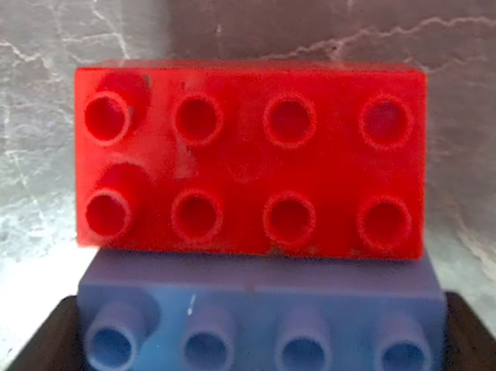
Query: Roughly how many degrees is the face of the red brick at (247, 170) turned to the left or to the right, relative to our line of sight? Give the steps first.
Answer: Normal (right, down, forward): x=-0.11, y=0.28, z=-0.95
Result: 6 degrees to the left
